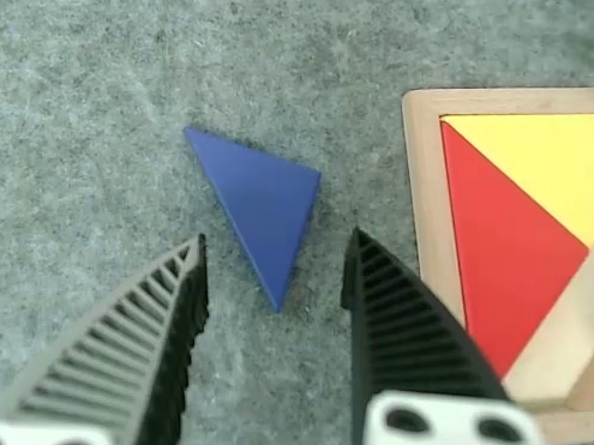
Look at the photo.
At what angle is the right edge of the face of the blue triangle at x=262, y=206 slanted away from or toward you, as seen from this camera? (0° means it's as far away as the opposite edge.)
6 degrees away

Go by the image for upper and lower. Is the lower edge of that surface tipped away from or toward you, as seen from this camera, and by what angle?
9 degrees toward

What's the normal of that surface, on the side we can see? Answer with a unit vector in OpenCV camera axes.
[0.16, -0.13, -0.98]

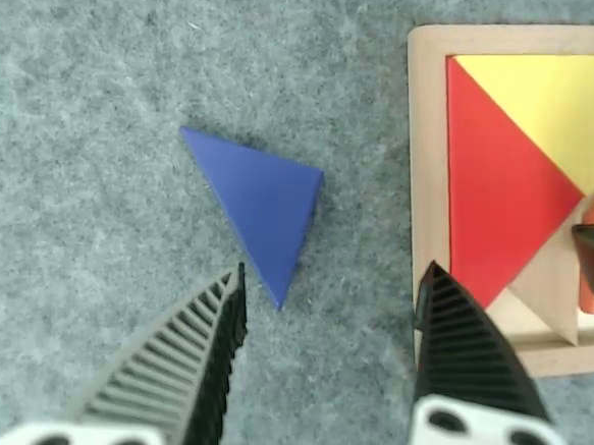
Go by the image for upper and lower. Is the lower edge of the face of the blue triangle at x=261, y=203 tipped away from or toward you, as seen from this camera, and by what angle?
1 degree away

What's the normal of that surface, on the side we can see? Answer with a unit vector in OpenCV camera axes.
[0.09, 0.06, -0.99]

